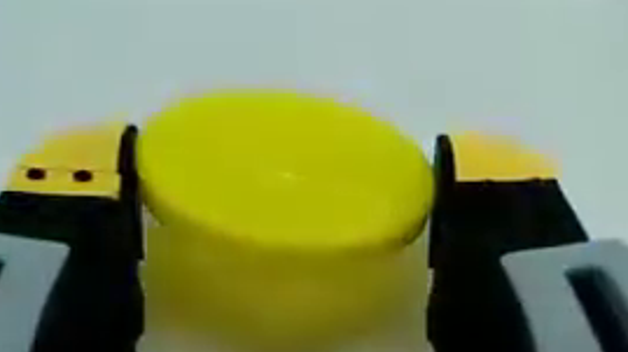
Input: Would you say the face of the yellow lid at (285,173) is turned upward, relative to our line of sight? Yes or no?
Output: Yes.
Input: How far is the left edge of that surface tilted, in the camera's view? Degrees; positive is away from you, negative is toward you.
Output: -6
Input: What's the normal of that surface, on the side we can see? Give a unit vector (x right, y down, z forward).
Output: (0.11, -0.71, -0.70)
